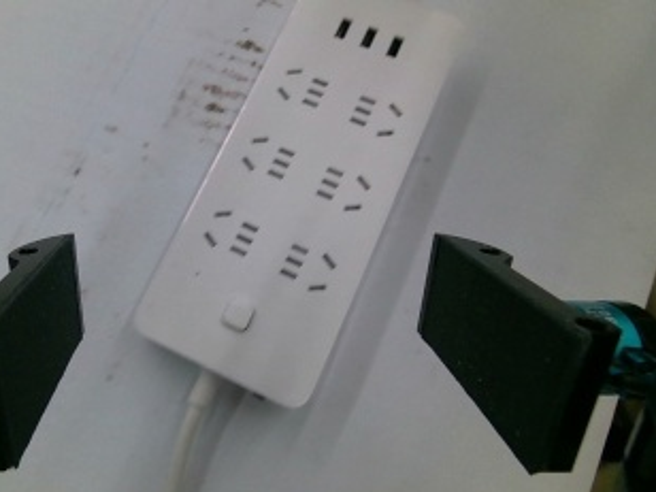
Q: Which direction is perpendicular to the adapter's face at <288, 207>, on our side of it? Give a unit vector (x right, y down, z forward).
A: (0.17, -0.25, -0.95)
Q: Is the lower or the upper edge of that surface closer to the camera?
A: lower
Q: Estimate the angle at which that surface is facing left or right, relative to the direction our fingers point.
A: left by 4 deg
